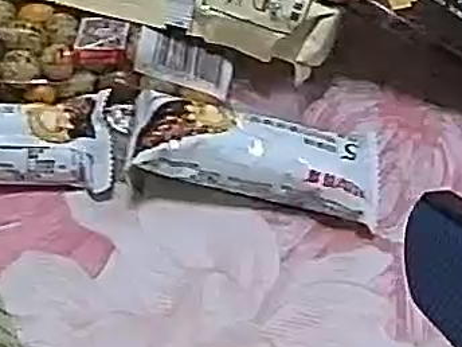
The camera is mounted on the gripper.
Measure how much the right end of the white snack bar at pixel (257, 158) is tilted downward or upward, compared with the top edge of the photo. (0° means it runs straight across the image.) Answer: down by 13 degrees
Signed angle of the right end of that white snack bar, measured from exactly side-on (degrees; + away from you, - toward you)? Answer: 10
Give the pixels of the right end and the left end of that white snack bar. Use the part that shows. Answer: (382, 187) and (132, 128)
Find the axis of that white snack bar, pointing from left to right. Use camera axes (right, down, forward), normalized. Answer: (0.96, 0.23, 0.15)
